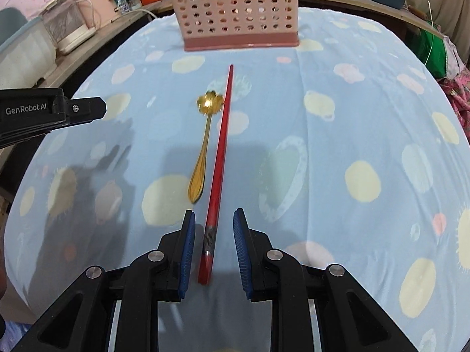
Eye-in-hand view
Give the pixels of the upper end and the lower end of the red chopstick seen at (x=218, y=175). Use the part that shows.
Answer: (x=231, y=64) and (x=203, y=284)
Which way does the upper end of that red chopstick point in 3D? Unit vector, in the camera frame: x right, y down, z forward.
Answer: x=0.07, y=-0.87, z=0.49
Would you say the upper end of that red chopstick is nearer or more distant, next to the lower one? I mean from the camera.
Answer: more distant
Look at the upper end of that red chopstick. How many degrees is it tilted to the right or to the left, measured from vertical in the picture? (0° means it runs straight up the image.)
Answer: 7 degrees to the right
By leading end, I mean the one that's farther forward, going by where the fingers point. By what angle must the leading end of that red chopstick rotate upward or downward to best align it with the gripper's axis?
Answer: turn it 43 degrees downward
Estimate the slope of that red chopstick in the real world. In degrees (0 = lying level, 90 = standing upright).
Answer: 1 degree
